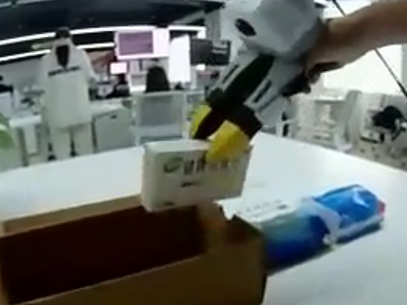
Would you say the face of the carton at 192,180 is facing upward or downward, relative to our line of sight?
Downward
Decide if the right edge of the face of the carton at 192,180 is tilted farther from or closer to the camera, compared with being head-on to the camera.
Farther from the camera
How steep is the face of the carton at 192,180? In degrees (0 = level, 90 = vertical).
79 deg
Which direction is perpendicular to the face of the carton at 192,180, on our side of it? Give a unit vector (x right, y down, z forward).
(0.51, 0.35, -0.78)
